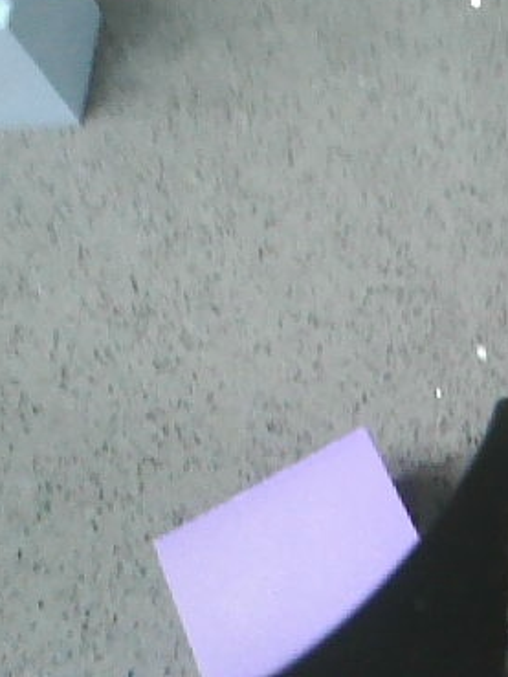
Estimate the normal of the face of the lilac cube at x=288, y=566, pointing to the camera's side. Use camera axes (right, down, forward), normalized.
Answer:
x=-0.25, y=-0.37, z=-0.90
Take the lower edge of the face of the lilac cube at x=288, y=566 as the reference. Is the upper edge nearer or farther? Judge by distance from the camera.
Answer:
Farther
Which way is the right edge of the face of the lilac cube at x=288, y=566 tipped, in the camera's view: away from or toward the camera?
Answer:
Toward
